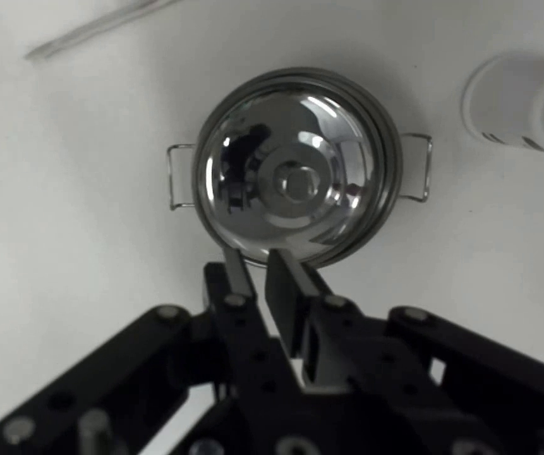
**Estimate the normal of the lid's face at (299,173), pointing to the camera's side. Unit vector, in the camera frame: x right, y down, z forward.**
[0.08, 0.22, -0.97]

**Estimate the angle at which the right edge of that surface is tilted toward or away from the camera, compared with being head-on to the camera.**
Away from the camera by 8°.

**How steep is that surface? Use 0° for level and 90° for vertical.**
5°.

